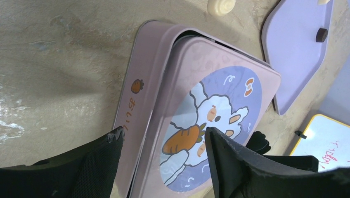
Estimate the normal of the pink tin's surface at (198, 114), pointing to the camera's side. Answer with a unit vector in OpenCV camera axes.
(0.58, 0.38, -0.72)
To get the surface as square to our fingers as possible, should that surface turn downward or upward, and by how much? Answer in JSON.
{"turn": "down", "degrees": 19}
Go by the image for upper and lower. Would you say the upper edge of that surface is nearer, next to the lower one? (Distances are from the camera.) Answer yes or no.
Yes
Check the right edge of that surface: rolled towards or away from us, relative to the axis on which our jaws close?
Away
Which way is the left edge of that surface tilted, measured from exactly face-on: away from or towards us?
Towards
